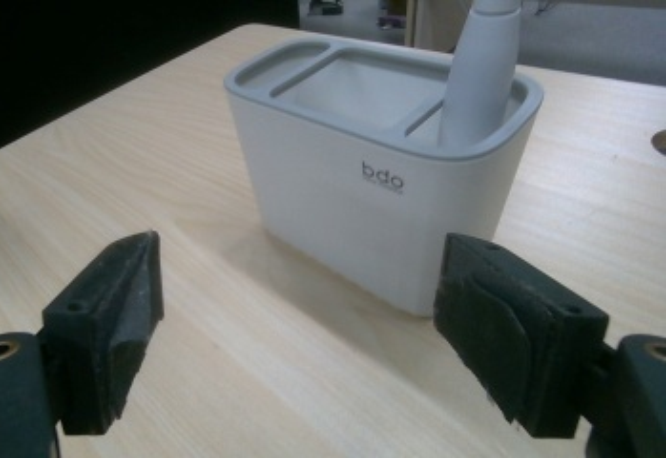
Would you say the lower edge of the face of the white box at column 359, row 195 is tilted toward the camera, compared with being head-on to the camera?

no

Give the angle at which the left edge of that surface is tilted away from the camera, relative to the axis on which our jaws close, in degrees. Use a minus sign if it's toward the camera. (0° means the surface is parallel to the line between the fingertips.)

44

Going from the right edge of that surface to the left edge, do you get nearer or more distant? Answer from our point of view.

more distant

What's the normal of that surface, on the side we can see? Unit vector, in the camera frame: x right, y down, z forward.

x=-0.61, y=0.60, z=-0.51

